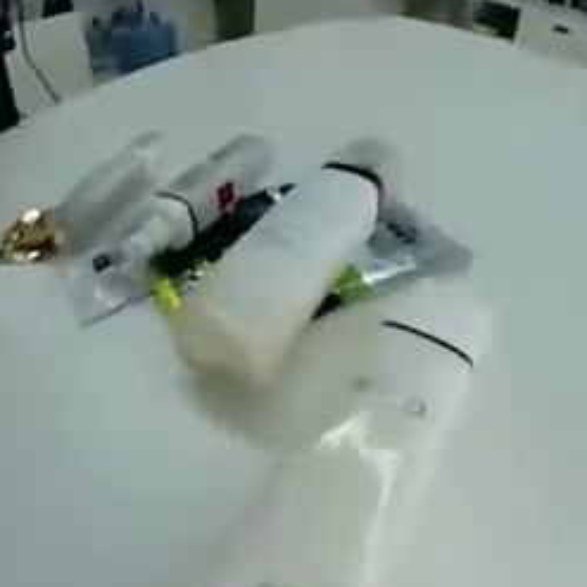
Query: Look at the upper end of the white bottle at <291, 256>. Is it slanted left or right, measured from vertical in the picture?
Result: Right
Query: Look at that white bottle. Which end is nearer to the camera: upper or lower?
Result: Lower
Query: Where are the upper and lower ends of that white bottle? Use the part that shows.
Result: <386, 146> and <203, 372>
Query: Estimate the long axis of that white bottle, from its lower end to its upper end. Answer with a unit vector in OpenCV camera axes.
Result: (0.47, -0.65, 0.60)
